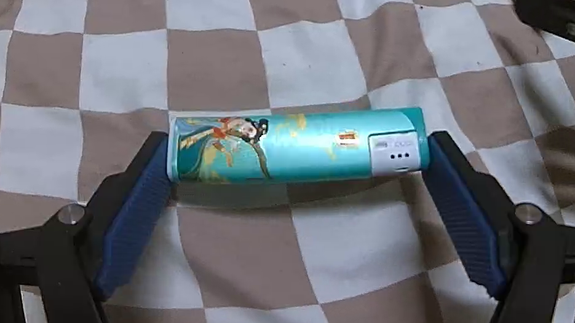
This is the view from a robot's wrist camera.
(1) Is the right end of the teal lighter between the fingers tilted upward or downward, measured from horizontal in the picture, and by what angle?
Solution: Up by 3°
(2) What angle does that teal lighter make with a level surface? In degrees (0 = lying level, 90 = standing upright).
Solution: 6°
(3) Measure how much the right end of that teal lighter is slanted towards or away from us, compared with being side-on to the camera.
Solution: Away by 2°
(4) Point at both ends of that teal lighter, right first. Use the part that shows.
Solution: (427, 137) and (167, 150)
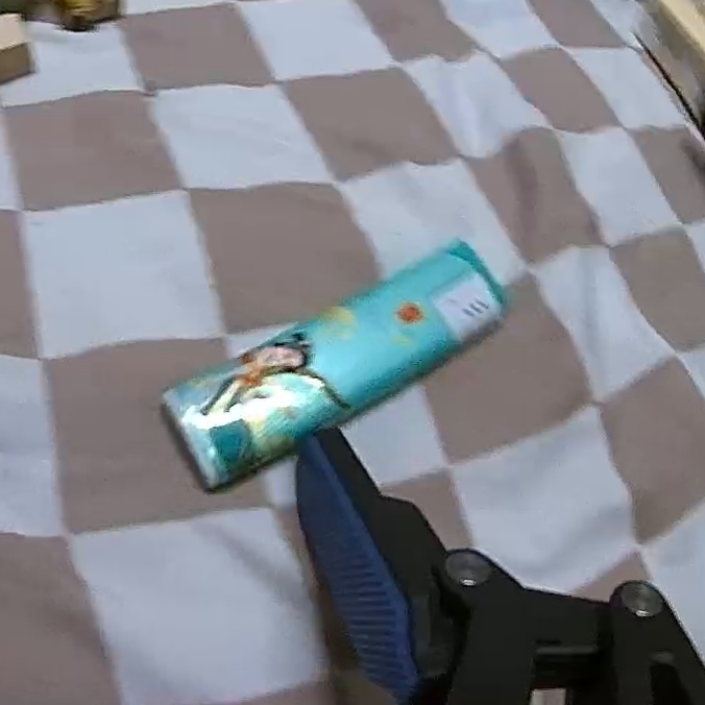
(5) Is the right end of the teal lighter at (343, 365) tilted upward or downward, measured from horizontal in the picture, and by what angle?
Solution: Up by 30°
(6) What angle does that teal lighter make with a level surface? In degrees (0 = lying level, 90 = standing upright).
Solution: 0°
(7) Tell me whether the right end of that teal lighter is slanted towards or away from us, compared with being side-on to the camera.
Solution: Away
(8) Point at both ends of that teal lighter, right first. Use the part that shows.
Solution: (495, 272) and (184, 450)
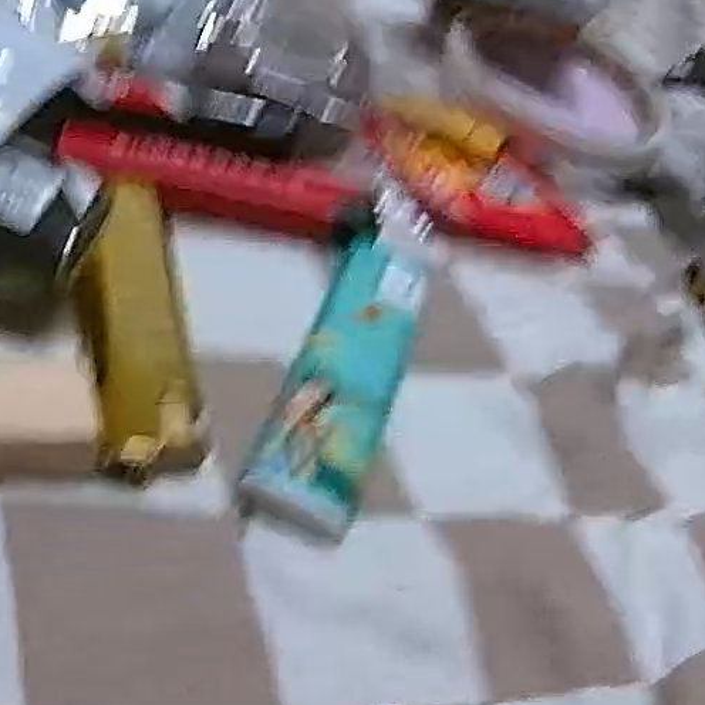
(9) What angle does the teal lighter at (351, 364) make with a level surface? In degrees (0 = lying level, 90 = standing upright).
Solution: 0°
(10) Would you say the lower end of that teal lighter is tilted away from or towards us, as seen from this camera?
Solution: Towards
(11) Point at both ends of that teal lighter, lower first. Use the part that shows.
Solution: (282, 526) and (410, 200)
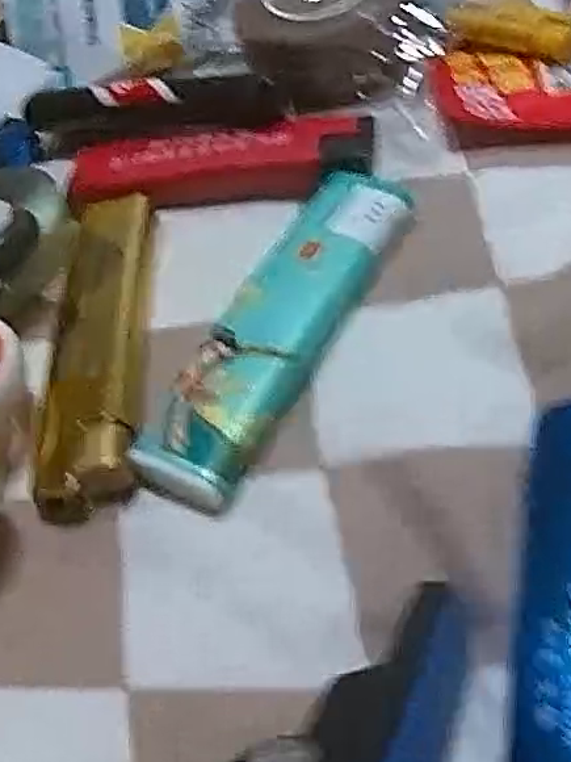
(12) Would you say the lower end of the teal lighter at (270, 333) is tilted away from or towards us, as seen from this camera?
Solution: Towards
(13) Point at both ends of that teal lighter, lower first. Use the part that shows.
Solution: (165, 498) and (387, 175)
